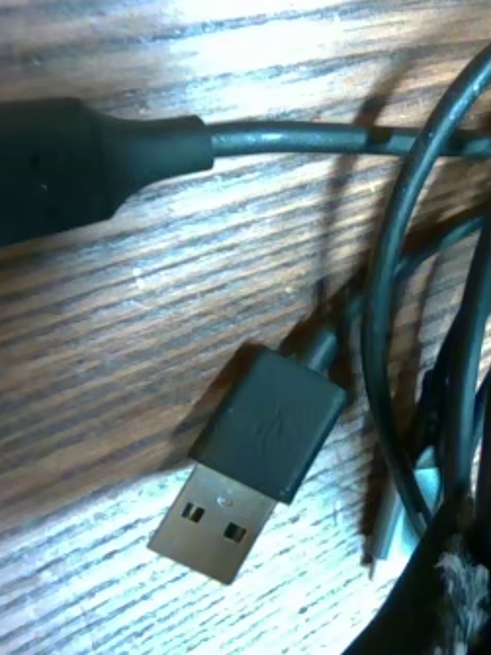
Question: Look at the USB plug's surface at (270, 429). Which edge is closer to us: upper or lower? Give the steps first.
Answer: Normal (right, down, forward): [0.02, 0.14, -0.99]
Result: upper

